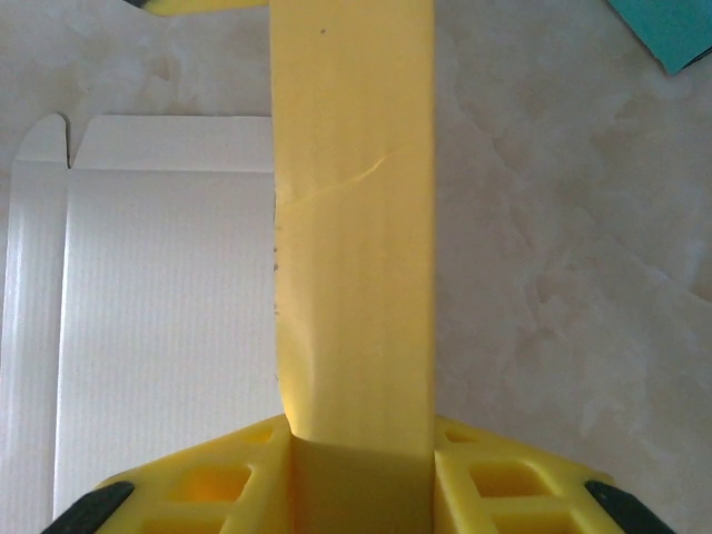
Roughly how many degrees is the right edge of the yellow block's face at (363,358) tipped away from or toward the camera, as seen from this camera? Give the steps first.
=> Normal (right, down, forward): x=-0.11, y=-0.02, z=-0.99
Result: 5° toward
